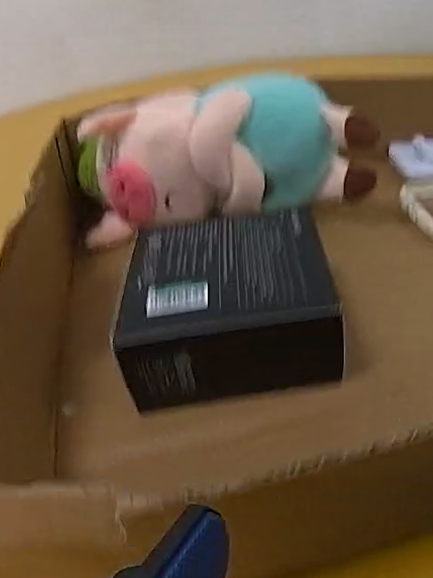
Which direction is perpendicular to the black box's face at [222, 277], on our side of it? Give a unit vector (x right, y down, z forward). (-0.13, -0.81, -0.57)
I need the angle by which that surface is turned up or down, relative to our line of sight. Up by 56°
